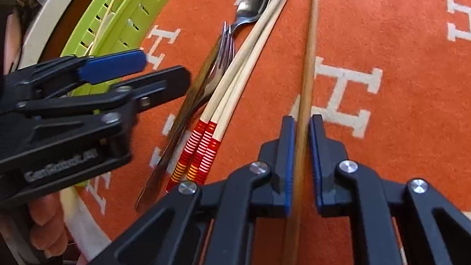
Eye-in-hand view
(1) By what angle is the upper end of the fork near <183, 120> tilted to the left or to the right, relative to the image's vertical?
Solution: 28° right
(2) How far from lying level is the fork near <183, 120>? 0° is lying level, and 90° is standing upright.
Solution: 5°
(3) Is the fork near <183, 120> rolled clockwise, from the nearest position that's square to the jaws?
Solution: yes
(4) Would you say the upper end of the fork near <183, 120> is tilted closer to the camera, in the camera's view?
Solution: yes
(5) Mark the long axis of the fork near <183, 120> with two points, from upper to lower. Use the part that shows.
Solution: <237, 30> and <141, 212>
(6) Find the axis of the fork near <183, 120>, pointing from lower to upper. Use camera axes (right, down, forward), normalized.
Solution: x=0.49, y=-0.86, z=-0.13
